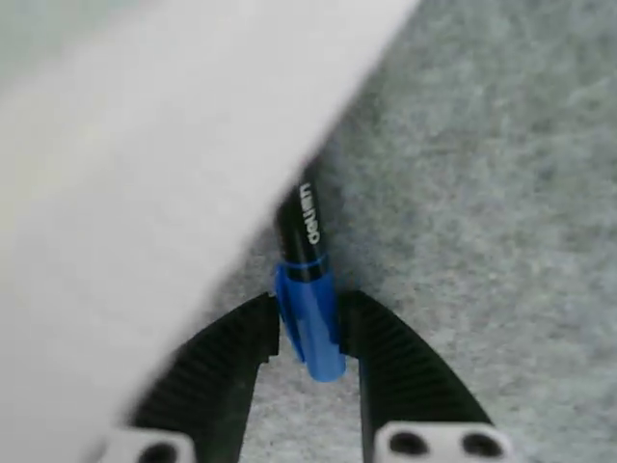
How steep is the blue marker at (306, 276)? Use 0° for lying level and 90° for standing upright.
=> 6°
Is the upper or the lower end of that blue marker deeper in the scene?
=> the lower end
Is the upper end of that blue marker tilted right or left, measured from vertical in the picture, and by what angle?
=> left by 7°
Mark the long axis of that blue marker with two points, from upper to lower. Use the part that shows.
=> (293, 176) and (319, 382)
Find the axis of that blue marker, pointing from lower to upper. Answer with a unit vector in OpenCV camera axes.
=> (-0.09, -0.82, -0.56)
